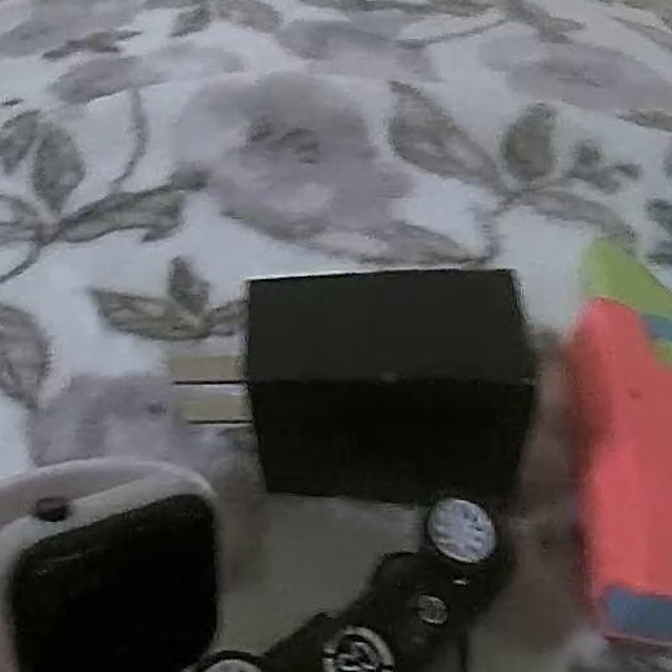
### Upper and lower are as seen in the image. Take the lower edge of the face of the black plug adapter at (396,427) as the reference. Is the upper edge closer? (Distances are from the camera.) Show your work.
Normal (right, down, forward): x=-0.03, y=0.70, z=-0.71
Result: Yes

